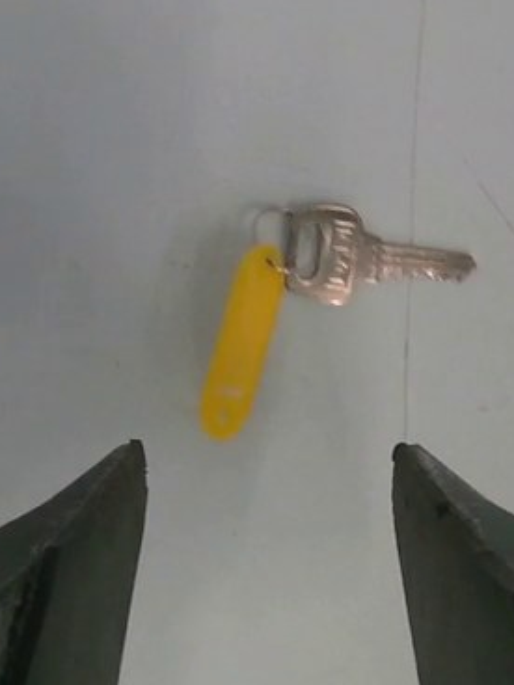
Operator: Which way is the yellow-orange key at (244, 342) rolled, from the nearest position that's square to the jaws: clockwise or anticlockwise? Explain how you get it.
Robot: Ends: upper (270, 245); lower (218, 438)
Axis, lower to upper (right, down, forward): (0.26, -0.96, -0.09)
Fingers: (0.01, -0.74, 0.67)
Result: Clockwise
